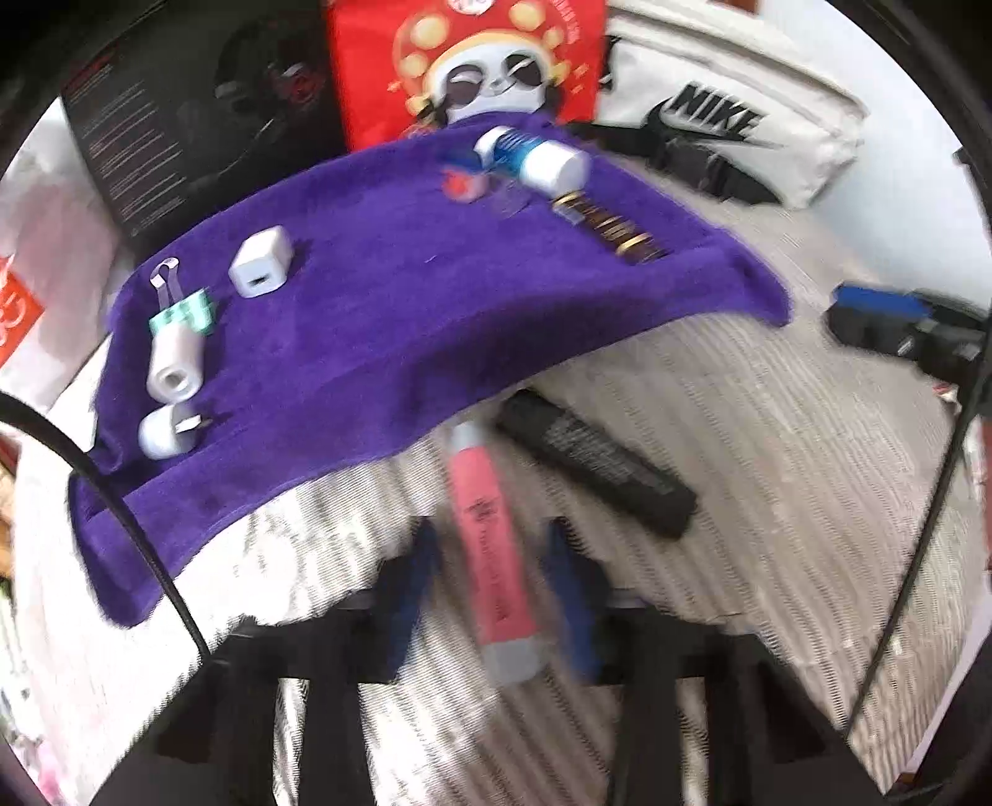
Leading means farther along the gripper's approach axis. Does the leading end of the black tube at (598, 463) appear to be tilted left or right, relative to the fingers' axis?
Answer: left
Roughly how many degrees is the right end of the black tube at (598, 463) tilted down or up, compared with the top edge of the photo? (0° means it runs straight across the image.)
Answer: 32 deg down
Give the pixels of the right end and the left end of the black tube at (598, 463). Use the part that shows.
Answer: (692, 522) and (502, 404)
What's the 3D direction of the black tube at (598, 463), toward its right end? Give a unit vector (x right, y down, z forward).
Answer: x=0.82, y=0.50, z=-0.28
